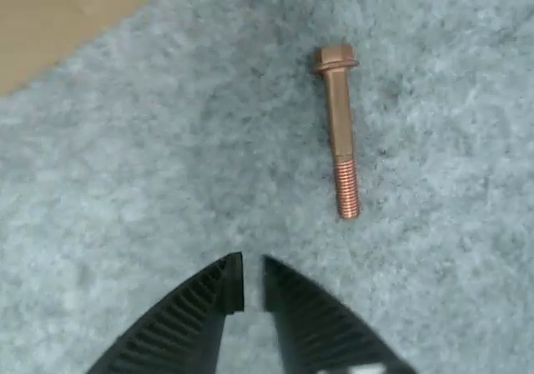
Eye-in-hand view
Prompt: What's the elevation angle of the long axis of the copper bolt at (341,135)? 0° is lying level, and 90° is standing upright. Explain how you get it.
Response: Ends: upper (333,45); lower (349,218)
Axis, lower to upper (right, down, forward): (-0.14, -0.97, -0.18)
Up: (0.07, 0.09, -0.99)
Result: 5°.

